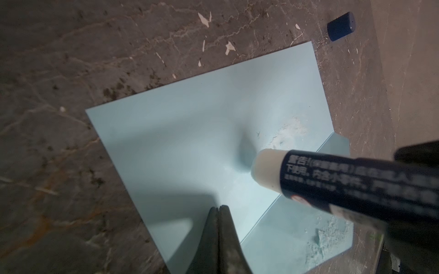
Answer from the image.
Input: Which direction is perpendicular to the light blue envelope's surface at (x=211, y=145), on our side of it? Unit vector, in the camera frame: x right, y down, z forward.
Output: [0.54, -0.04, -0.84]
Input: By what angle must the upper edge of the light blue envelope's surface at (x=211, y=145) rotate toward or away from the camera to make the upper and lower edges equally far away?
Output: 0 degrees.
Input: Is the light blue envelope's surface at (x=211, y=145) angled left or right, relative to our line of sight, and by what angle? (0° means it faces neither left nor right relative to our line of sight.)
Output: Right by 30 degrees.
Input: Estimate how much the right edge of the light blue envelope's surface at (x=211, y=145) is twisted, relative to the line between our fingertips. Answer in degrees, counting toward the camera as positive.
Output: -32
